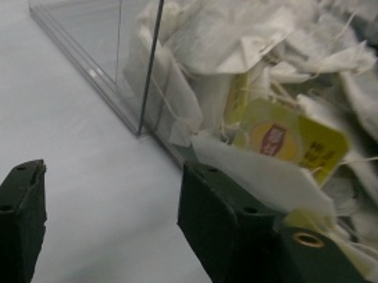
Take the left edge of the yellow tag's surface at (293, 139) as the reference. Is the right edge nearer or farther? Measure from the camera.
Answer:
nearer
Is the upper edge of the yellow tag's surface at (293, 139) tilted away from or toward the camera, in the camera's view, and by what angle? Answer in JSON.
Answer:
{"direction": "toward", "degrees": 19}
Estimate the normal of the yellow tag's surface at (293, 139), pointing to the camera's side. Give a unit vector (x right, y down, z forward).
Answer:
(-0.63, 0.30, -0.72)
